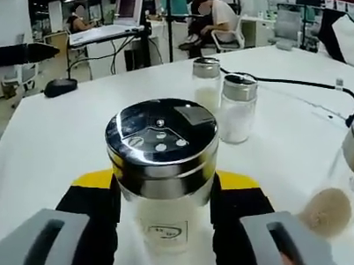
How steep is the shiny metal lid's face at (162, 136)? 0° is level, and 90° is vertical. 5°
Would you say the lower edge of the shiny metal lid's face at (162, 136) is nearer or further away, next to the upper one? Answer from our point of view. nearer
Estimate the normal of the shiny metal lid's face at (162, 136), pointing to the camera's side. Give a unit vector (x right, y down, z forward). x=-0.01, y=-0.74, z=-0.67
